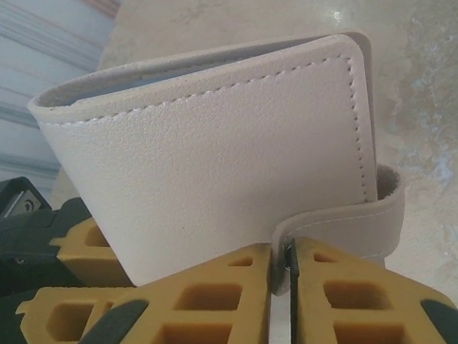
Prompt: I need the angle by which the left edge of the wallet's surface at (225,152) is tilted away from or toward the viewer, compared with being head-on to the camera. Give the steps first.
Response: Normal (right, down, forward): (-0.05, 0.62, -0.78)
Result: away by 5°

